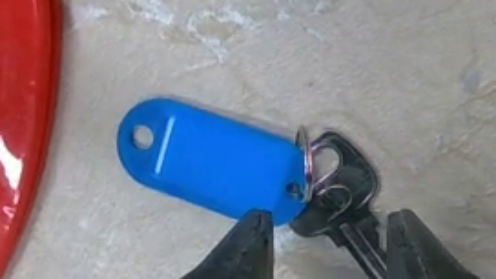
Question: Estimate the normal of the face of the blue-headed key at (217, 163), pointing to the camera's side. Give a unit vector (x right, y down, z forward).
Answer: (-0.24, 0.10, -0.97)

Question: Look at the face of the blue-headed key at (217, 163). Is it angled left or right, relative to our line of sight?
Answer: left

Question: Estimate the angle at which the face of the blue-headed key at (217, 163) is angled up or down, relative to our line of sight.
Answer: down by 8 deg

